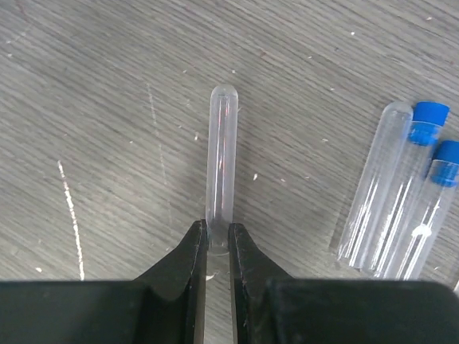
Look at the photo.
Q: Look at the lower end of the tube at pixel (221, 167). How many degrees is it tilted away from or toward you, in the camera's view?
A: 2° away
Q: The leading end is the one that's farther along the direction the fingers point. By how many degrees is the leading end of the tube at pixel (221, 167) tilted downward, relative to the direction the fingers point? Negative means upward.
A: -46
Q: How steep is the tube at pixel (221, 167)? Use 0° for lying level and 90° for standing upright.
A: 0°
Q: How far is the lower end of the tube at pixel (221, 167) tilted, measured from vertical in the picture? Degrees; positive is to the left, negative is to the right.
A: 2
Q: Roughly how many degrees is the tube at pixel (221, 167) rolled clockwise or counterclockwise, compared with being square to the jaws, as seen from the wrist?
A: 3° CW
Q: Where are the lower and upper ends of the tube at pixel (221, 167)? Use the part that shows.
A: (219, 246) and (223, 84)
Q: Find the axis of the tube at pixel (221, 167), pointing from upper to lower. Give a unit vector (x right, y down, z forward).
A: (-0.03, 1.00, 0.04)
